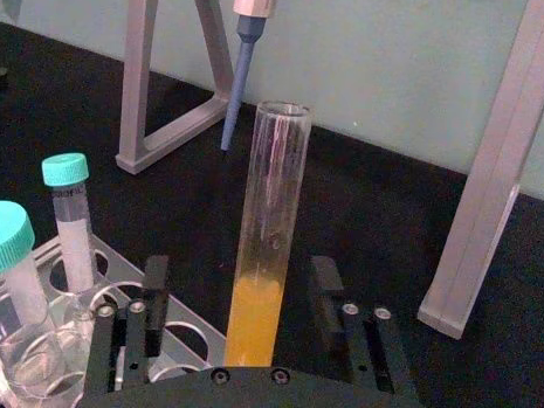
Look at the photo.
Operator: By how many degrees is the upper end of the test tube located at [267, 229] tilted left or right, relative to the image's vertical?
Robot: 8 degrees right
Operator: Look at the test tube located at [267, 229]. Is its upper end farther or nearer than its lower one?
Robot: nearer
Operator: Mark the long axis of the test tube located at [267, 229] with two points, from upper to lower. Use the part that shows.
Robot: [285, 102] and [247, 369]
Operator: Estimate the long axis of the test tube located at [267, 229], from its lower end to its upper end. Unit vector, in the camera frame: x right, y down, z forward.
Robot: (0.13, -0.88, -0.45)
